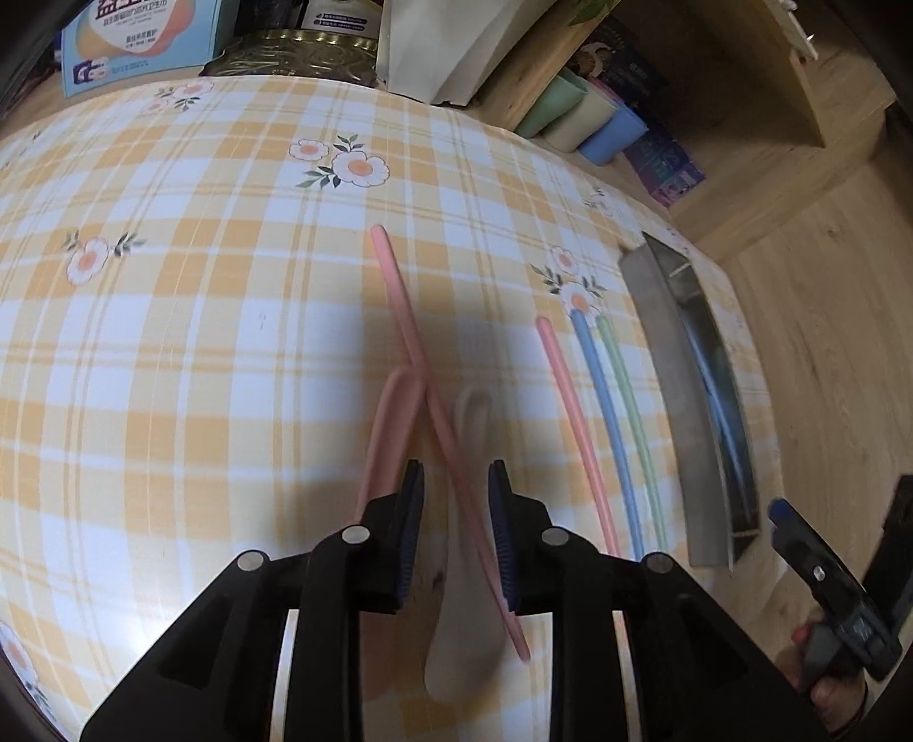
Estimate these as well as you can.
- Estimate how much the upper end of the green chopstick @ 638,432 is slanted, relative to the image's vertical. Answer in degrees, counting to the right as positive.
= -15
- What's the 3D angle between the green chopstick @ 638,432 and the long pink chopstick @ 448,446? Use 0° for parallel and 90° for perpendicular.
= 6°
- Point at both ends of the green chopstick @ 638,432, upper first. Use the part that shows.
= 599,314 and 663,552
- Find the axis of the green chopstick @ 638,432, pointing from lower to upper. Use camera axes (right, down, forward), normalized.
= [-0.23, -0.93, 0.27]
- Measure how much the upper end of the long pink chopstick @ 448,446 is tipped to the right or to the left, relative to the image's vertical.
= 19° left
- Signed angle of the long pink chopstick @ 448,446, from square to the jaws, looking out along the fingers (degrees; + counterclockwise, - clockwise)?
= 21
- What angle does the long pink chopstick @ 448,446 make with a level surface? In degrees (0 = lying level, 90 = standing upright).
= 0°
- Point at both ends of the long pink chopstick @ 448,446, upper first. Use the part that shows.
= 378,224 and 525,662
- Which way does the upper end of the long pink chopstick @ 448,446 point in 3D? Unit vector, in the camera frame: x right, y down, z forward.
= [-0.32, -0.92, 0.23]
